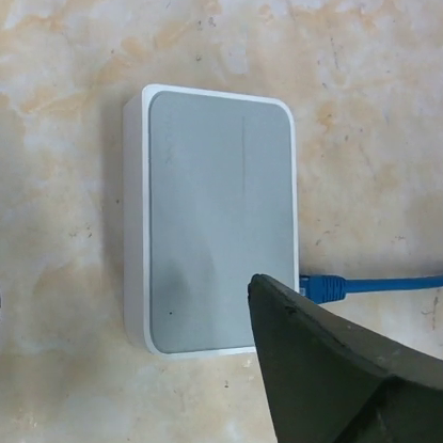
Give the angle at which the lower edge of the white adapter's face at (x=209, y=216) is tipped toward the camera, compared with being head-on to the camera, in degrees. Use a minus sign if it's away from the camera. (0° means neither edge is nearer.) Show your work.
Normal (right, down, forward): x=0.51, y=-0.06, z=-0.86
Result: 4

